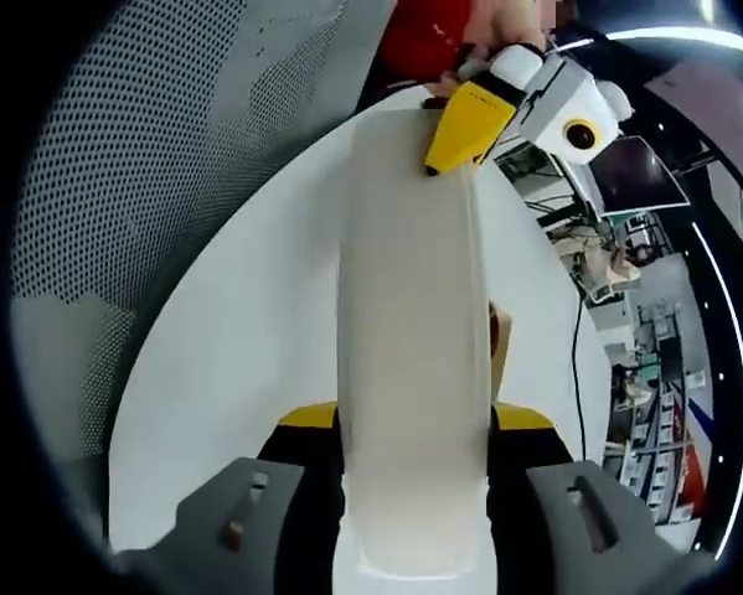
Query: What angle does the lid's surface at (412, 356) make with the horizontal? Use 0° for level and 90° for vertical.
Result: 42°
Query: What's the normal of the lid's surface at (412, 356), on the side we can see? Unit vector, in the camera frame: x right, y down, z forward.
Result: x=-0.20, y=-0.18, z=-0.96
